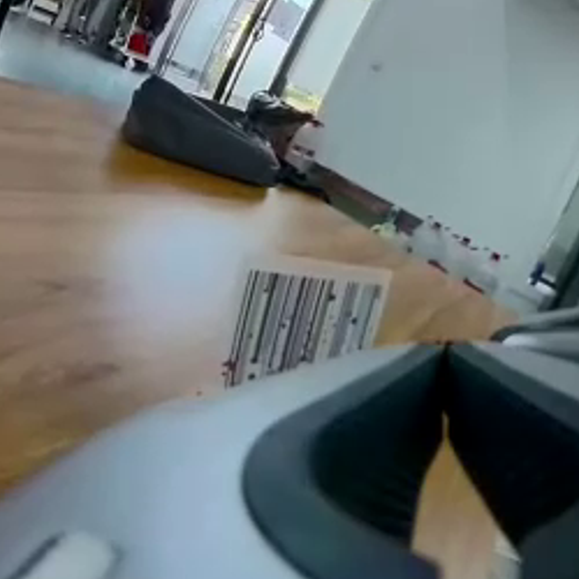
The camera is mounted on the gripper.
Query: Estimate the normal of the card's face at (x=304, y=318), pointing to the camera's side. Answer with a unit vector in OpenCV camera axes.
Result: x=0.38, y=0.35, z=-0.85
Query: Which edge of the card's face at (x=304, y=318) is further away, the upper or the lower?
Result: The lower edge.
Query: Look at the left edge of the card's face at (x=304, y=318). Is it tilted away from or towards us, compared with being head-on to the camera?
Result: Towards.
